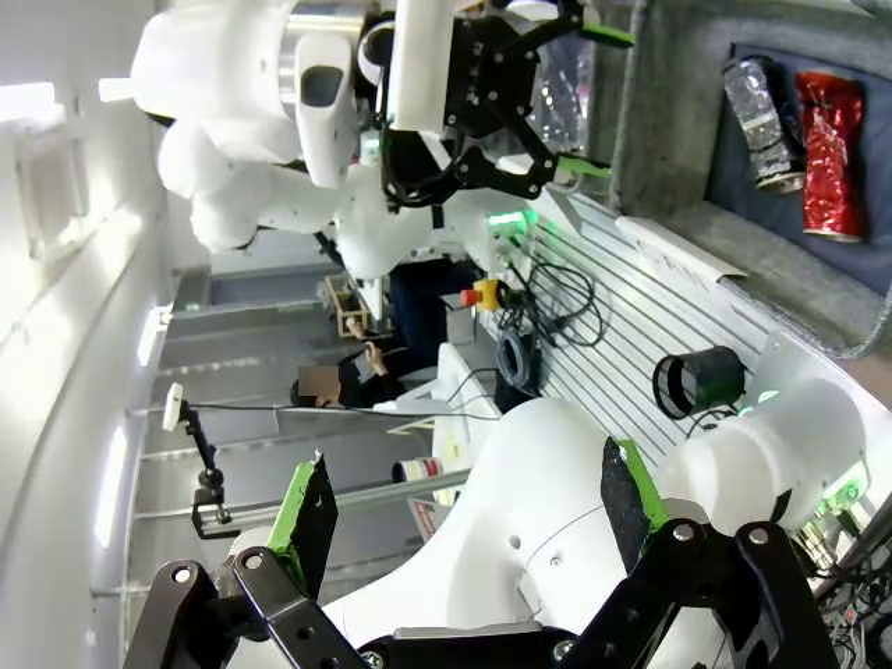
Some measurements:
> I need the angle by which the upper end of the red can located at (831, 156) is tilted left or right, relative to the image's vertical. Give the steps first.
Ends: upper (825, 72); lower (830, 240)
Result: 2° left
